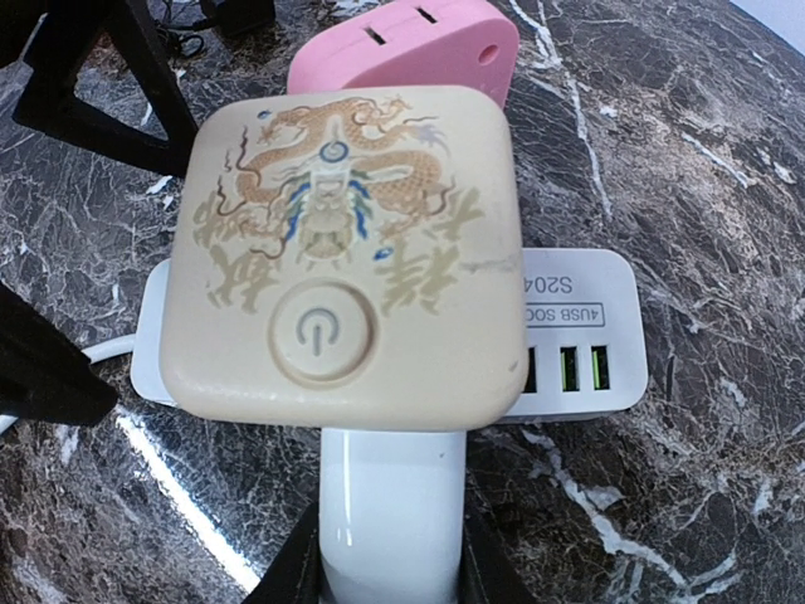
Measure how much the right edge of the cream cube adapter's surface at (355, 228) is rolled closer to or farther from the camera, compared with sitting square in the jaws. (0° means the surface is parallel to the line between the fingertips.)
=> Closer to the camera by 4°.
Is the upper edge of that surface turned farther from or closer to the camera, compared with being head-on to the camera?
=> Farther from the camera.
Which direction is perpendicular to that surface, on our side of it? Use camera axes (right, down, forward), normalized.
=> (-0.06, -0.23, -0.97)
